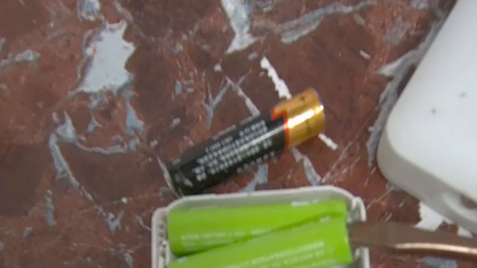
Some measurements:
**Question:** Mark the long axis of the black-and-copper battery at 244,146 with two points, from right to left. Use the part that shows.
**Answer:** 323,106 and 169,185

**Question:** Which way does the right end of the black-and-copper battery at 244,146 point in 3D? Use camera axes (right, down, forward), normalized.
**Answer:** [0.91, -0.41, 0.06]

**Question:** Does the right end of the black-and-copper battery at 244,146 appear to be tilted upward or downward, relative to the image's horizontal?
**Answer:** up

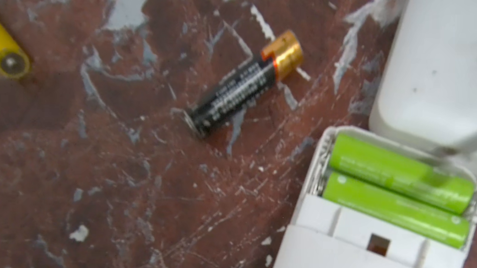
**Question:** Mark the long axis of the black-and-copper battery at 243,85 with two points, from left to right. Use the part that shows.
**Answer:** 190,126 and 299,42

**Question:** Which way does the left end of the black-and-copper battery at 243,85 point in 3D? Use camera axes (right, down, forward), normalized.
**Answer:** [-0.82, 0.57, -0.11]

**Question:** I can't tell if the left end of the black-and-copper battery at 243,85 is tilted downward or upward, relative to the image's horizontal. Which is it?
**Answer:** down

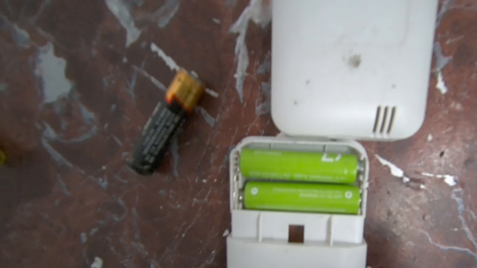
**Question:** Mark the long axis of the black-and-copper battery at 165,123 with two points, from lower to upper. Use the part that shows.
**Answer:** 137,172 and 192,75

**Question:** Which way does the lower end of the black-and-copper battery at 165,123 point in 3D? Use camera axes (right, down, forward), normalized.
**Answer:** [-0.56, 0.82, 0.12]

